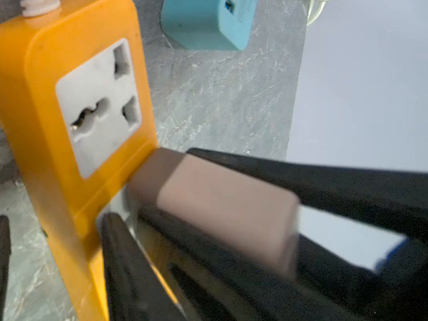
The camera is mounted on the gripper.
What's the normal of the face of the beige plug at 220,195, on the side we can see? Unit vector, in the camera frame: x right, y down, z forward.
(0.02, -0.74, -0.67)

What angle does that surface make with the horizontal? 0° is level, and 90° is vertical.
88 deg

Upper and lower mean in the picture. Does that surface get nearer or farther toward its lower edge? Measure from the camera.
nearer

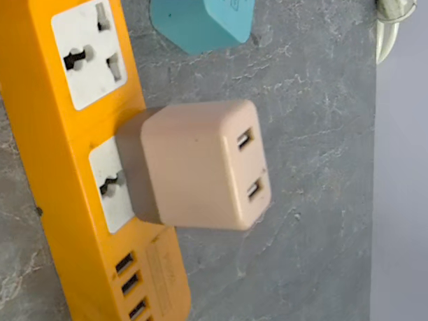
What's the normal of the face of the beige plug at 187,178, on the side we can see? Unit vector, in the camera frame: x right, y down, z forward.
(-0.40, 0.40, -0.83)

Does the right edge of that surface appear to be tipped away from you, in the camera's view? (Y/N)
N

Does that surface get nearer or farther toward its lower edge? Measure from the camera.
farther

